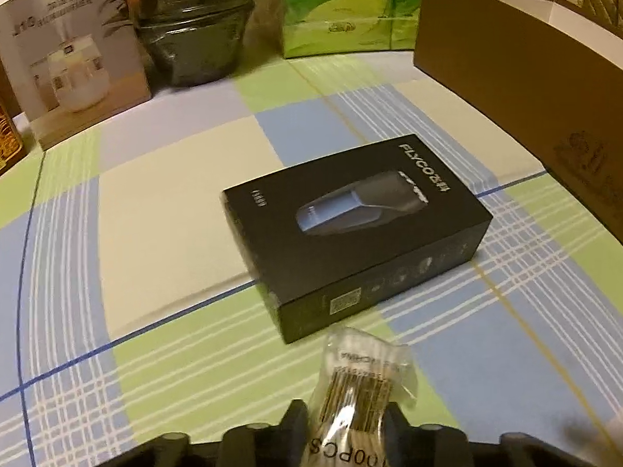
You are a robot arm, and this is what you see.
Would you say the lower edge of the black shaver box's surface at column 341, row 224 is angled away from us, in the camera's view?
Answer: Nope.
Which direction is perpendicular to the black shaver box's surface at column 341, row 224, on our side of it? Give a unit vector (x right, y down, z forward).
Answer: x=0.01, y=-0.61, z=-0.79
